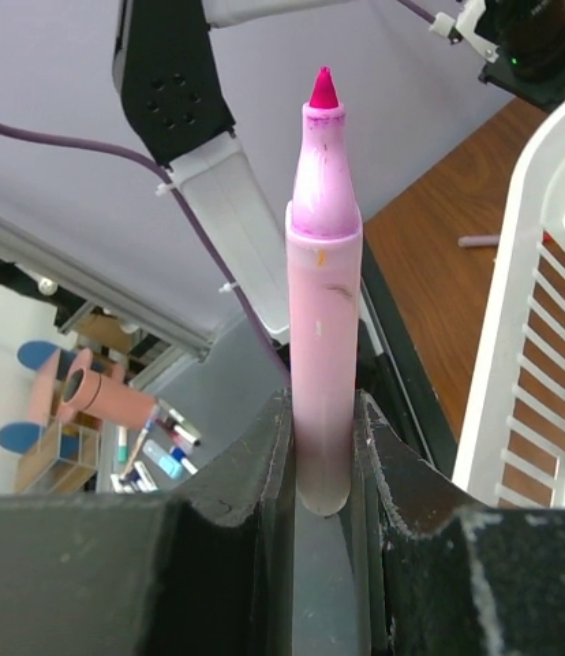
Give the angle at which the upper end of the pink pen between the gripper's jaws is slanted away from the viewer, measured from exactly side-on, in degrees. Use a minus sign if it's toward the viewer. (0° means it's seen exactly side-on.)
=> -34
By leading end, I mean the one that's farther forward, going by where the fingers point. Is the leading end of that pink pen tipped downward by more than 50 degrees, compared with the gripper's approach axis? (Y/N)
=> N
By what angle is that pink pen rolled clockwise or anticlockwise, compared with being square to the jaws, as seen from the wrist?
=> 0 degrees
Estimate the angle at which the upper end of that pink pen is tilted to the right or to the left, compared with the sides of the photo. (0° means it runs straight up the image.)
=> 0 degrees
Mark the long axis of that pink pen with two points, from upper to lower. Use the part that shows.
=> (x=326, y=67) and (x=324, y=515)
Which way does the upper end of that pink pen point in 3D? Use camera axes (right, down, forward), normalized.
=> x=-0.04, y=-0.85, z=-0.53
